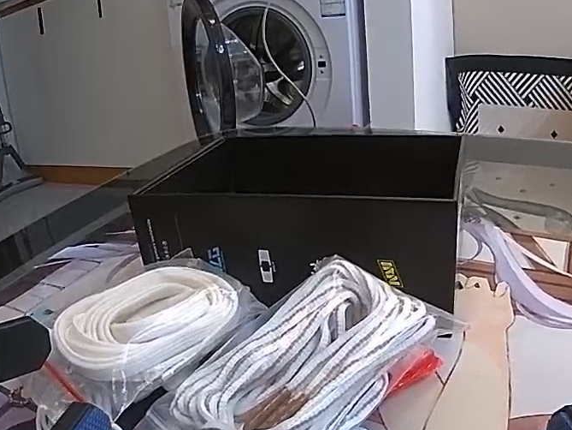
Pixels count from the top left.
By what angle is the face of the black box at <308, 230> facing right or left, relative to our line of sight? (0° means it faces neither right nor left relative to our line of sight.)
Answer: left by 19°
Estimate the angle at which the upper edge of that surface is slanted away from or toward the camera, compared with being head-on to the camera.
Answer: toward by 25°
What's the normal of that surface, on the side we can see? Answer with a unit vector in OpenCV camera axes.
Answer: (-0.33, 0.38, -0.86)
